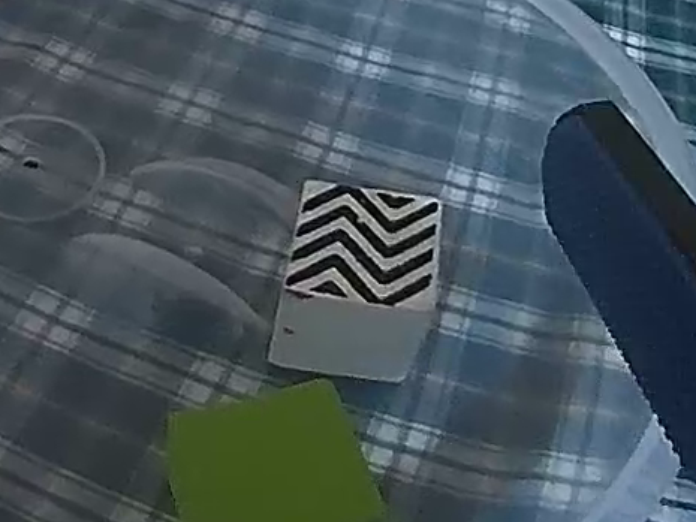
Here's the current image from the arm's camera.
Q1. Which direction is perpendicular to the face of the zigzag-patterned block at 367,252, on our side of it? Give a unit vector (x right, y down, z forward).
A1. x=0.14, y=-0.57, z=-0.81

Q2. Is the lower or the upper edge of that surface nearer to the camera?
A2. Lower

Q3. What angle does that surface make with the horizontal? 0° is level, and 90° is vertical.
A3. 1 deg

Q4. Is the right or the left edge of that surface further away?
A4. Right

